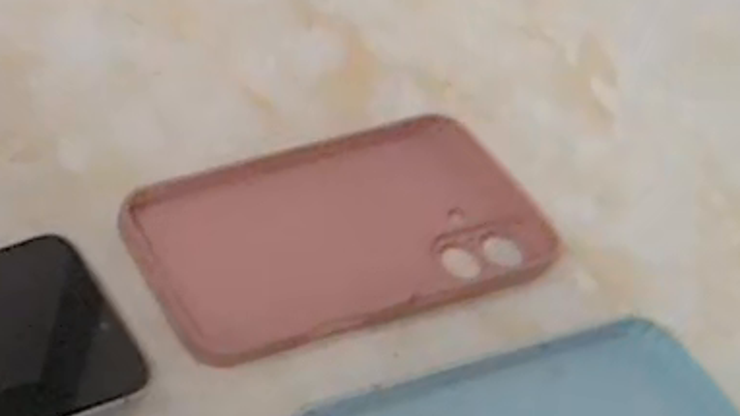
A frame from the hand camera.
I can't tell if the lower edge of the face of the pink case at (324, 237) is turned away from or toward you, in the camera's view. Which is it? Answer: toward
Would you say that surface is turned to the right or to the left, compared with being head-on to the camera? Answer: right
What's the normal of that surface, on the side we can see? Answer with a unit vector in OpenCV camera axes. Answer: [0.35, -0.61, -0.71]
